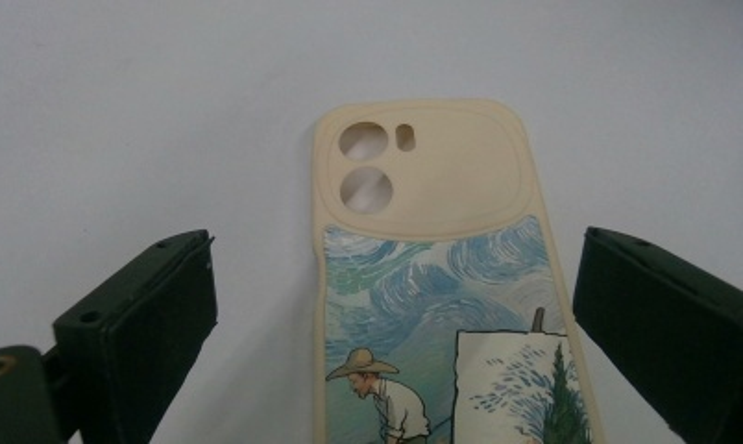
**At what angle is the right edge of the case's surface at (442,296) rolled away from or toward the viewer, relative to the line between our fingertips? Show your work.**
Normal (right, down, forward): x=0.02, y=-0.42, z=-0.91
Line between the fingertips: x=1.00, y=0.01, z=0.05
Result: 1 degree toward the viewer

